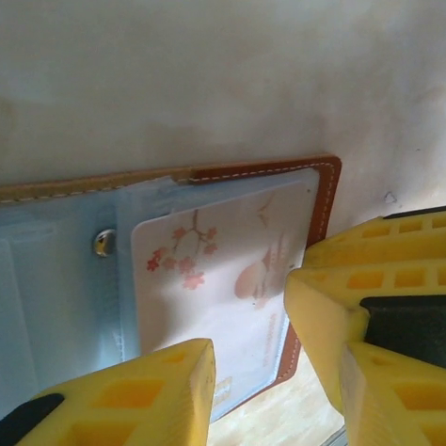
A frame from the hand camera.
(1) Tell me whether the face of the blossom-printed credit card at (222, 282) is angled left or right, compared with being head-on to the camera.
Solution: right
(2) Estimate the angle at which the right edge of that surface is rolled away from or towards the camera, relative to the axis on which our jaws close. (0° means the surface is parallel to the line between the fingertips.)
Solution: 43 deg away
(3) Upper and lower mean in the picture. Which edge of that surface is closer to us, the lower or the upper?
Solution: upper
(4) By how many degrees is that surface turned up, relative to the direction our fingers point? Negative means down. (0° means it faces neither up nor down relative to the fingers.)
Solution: -5
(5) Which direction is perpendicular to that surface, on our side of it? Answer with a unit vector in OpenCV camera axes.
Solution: (0.59, 0.38, -0.72)
